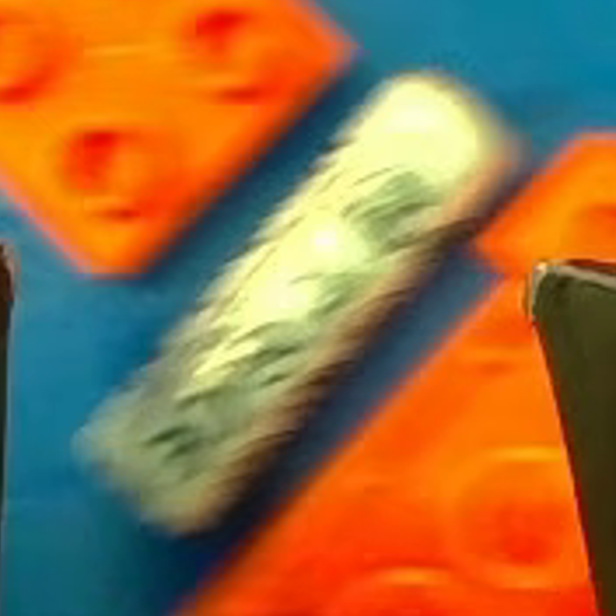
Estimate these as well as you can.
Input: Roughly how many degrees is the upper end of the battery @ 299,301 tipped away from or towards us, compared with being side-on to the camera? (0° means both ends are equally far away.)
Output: Away by 4°
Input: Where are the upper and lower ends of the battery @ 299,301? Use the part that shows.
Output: 473,94 and 128,504
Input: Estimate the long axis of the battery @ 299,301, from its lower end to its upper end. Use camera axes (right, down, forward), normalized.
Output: [0.64, -0.76, 0.07]
